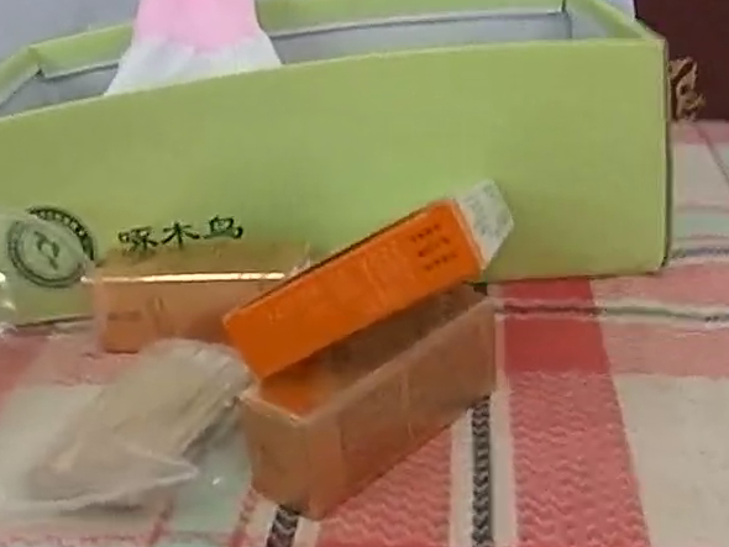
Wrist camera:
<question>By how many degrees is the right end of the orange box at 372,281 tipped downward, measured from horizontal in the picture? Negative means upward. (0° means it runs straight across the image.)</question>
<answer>-28</answer>
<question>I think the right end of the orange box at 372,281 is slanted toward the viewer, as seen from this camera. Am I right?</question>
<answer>Yes.</answer>
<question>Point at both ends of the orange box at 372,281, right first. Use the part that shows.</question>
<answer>508,210 and 235,354</answer>
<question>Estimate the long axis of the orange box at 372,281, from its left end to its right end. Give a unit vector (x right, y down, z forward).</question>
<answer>(0.85, -0.46, -0.25)</answer>
